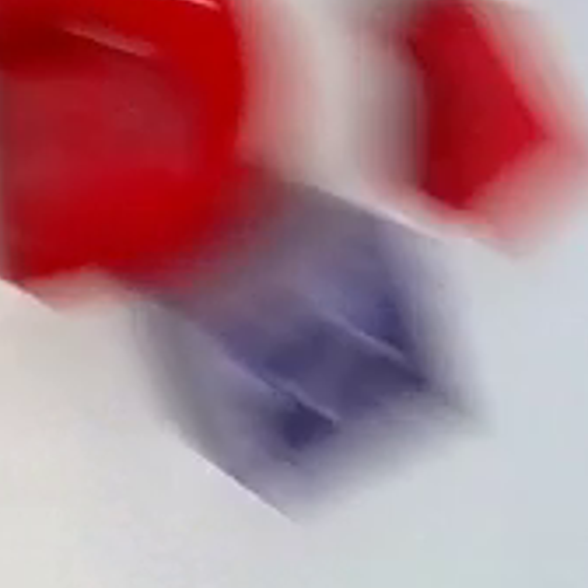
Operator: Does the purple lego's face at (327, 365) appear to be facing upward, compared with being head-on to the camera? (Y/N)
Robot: N
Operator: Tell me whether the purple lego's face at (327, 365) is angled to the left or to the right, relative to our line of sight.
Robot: Right
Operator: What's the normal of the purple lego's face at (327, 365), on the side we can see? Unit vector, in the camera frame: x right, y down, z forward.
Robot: (0.53, 0.30, -0.80)
